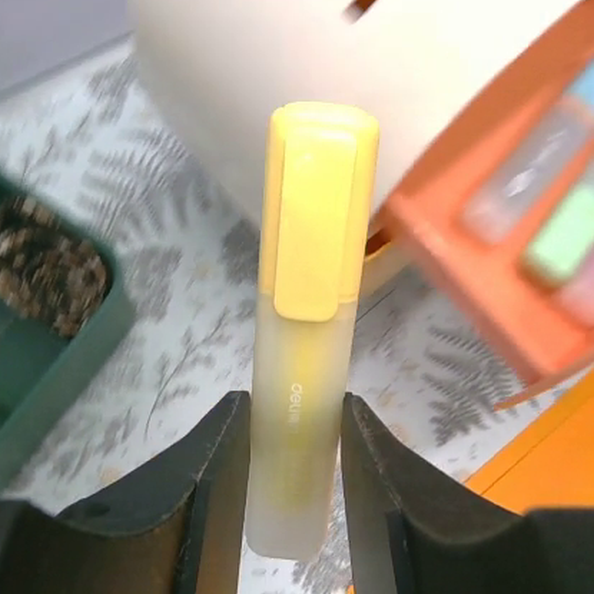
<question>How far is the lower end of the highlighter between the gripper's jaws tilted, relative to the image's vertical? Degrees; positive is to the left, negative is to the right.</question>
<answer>5</answer>
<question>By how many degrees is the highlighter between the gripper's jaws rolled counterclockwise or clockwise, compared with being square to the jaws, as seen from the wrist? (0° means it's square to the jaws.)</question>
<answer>clockwise by 5°</answer>
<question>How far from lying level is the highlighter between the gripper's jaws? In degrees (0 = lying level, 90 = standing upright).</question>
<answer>41°</answer>
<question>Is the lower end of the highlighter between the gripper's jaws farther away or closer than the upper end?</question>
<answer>farther away</answer>
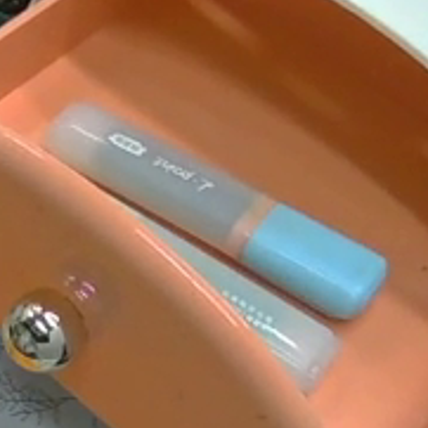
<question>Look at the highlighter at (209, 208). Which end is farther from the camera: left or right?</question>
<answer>the left end</answer>
